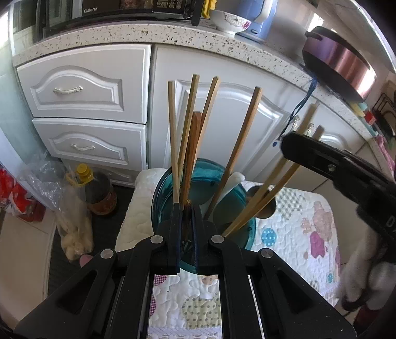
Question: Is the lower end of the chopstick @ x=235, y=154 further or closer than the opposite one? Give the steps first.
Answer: Ends: lower x=205, y=219; upper x=259, y=87
Axis, upper to lower (right, down, forward): (-0.28, 0.83, 0.48)
Result: Further

